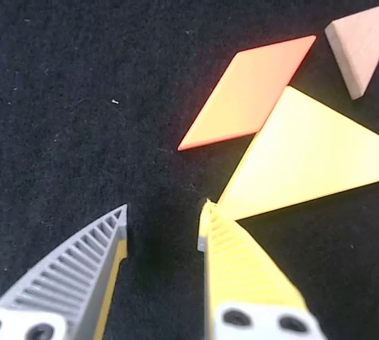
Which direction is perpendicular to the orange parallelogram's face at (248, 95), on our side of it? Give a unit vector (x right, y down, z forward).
(0.14, -0.06, -0.99)

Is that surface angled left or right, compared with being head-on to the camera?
Right

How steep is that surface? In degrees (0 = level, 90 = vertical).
1°

